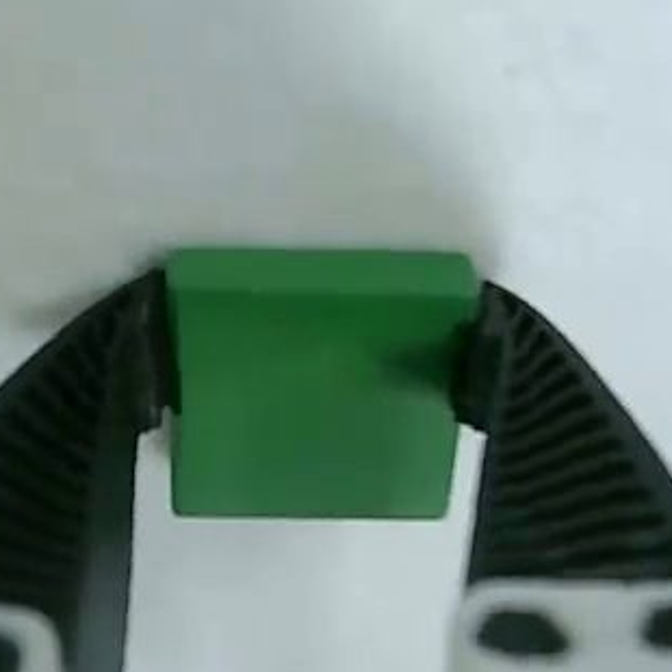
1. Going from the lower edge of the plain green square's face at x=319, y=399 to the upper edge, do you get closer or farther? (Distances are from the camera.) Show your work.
Normal (right, down, forward): [0.06, 0.59, -0.80]
Result: closer
